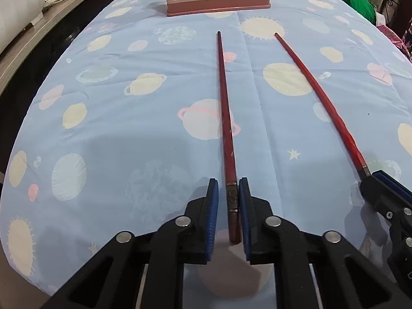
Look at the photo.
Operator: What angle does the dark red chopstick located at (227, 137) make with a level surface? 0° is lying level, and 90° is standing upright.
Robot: 1 degree
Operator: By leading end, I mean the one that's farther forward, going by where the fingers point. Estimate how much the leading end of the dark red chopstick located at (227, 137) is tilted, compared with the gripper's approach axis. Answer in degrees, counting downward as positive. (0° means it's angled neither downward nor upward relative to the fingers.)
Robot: -42
